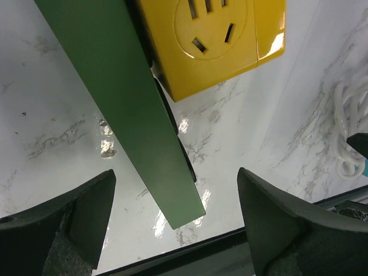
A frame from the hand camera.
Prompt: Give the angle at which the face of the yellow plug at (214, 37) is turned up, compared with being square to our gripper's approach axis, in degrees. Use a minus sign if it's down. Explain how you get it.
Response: Normal (right, down, forward): (0.35, 0.53, -0.77)
Fingers: (-0.02, -0.75, 0.66)
Result: 14

